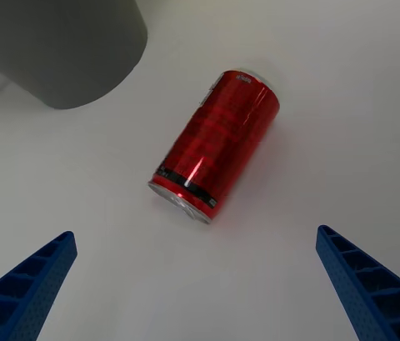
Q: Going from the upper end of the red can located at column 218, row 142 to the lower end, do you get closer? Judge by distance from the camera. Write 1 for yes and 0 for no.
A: 1
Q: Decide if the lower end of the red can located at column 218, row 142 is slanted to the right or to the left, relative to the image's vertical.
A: Left.
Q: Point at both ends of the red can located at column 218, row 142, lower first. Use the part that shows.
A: column 178, row 208 and column 259, row 75
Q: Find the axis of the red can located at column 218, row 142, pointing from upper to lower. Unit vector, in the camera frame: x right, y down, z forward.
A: [-0.51, 0.83, -0.22]
